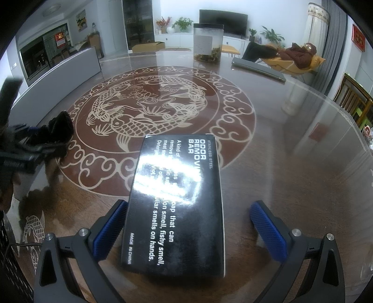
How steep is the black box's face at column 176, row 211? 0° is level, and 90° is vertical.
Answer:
1 deg
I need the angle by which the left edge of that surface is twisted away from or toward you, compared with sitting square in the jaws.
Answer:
0 deg
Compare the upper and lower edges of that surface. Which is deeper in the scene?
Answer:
upper
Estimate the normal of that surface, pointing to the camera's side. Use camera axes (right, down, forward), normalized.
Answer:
x=-0.01, y=-0.61, z=-0.79
